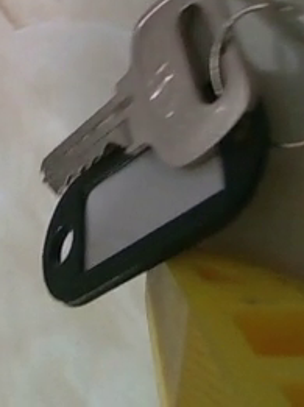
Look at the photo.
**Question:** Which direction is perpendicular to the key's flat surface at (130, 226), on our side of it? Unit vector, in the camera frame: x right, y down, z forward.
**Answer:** [-0.71, -0.18, -0.68]

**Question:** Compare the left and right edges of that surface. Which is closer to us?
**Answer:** Right

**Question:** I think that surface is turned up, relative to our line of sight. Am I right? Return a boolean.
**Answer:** True

